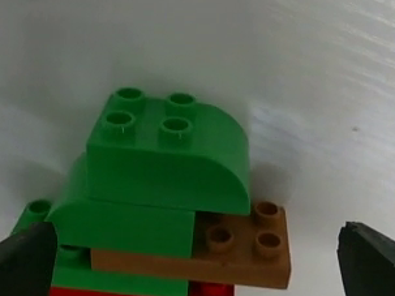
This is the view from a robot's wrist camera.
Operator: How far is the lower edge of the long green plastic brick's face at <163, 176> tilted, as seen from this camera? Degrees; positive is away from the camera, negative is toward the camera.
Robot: 32
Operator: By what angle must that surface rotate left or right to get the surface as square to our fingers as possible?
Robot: Turn it right by 4°
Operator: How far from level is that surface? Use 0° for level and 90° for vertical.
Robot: 3°
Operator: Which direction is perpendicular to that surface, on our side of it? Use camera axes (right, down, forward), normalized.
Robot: (-0.06, 0.47, -0.88)
